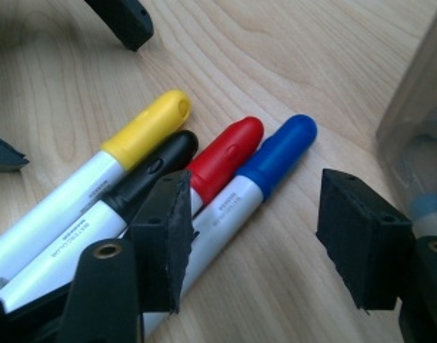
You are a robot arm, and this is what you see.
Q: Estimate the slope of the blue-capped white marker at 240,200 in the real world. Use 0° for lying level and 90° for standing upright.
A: 2°
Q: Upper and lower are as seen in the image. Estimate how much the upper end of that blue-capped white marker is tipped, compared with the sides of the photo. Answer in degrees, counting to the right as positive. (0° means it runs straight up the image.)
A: 39
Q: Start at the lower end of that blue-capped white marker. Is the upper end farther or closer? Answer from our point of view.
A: farther
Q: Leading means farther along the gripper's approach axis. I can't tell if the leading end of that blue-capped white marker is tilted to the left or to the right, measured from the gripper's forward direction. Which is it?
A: to the right
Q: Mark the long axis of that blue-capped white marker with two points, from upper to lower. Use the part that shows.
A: 308,116 and 171,285
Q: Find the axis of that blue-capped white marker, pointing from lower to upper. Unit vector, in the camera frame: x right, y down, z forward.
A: x=0.61, y=-0.68, z=0.41
